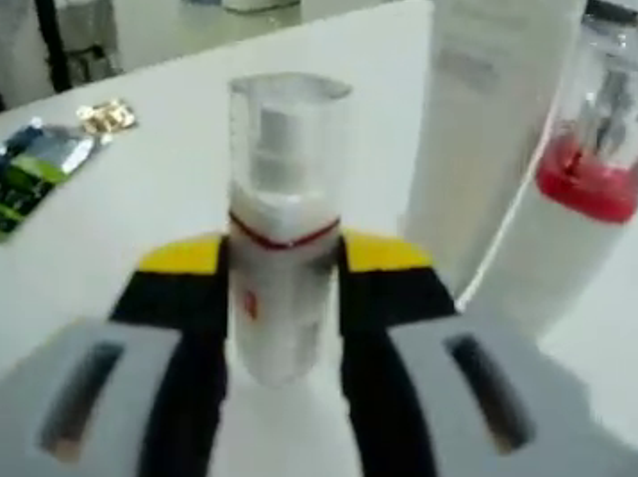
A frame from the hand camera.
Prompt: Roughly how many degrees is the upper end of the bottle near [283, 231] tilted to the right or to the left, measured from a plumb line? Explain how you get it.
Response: Ends: upper [292, 73]; lower [273, 385]
Axis, lower to upper (right, down, forward): (0.08, -0.82, -0.56)
Up: (0.05, -0.68, -0.73)
Result: Right by 3°.

